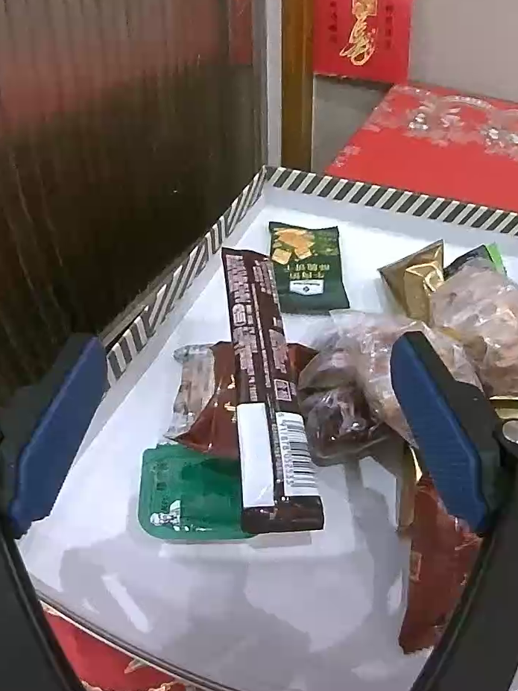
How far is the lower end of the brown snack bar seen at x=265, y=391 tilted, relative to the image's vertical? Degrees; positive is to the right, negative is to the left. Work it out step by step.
Ends: lower x=286, y=534; upper x=245, y=245
Result: 8

